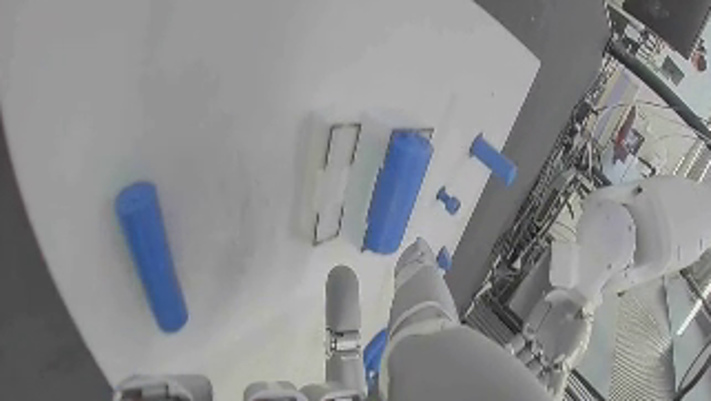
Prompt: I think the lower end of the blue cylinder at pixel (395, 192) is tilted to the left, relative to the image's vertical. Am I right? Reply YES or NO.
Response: YES

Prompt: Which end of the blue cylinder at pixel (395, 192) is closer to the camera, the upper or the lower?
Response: Upper

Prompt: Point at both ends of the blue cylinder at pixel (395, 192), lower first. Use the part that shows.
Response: (376, 252) and (416, 132)

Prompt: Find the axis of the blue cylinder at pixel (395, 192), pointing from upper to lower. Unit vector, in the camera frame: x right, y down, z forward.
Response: x=-0.25, y=0.83, z=0.51

